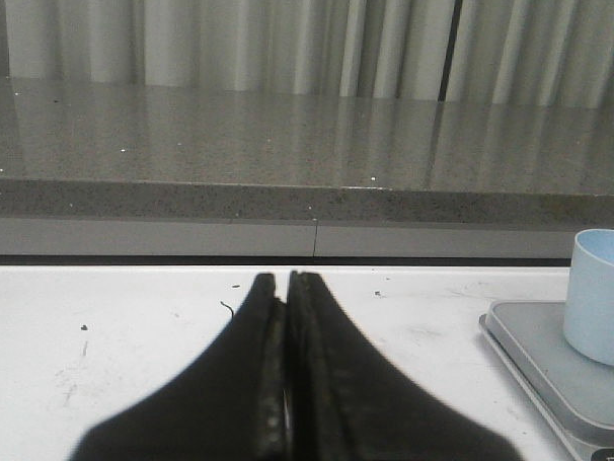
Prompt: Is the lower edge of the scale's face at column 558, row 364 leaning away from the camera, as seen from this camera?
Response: no

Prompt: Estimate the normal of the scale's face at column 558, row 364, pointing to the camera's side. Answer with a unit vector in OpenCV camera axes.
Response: [0.05, -0.90, -0.43]

